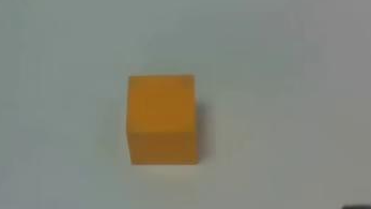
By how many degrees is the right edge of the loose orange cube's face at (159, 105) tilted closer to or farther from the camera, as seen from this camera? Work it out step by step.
Normal (right, down, forward): [-0.01, -0.58, -0.82]
Result: 3 deg closer to the camera
